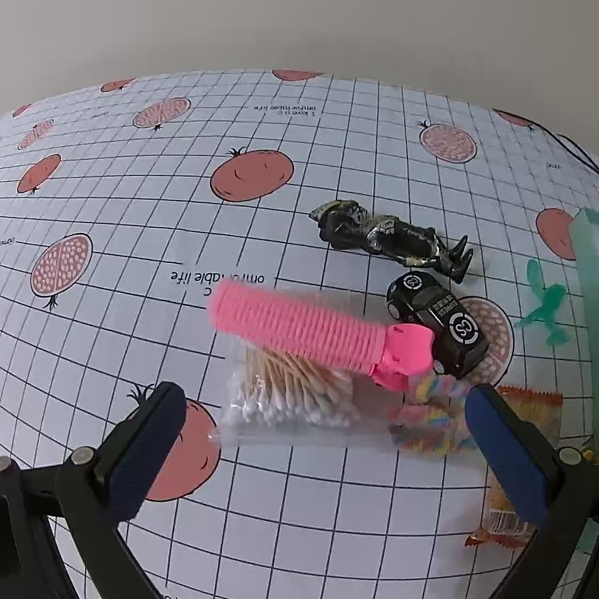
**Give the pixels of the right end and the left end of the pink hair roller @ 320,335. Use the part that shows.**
430,368 and 211,298

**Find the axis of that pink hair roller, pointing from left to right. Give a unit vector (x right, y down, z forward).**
x=0.95, y=0.31, z=-0.03

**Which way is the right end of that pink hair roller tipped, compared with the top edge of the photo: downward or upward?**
down

